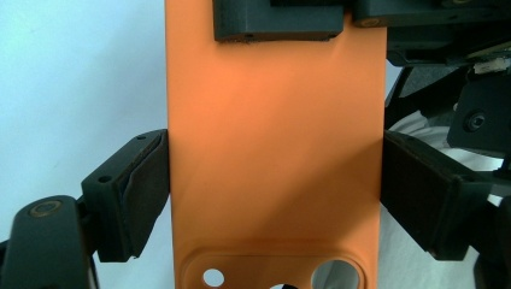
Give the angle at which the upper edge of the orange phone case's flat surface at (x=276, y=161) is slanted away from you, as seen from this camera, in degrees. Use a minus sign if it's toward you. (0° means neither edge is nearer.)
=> -11
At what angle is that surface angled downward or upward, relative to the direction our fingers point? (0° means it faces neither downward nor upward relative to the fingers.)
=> 10 degrees up
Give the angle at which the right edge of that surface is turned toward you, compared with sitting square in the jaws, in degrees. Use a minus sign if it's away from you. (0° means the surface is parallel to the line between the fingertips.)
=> -2
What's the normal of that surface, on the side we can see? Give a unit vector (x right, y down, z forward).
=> x=0.04, y=0.13, z=-0.99
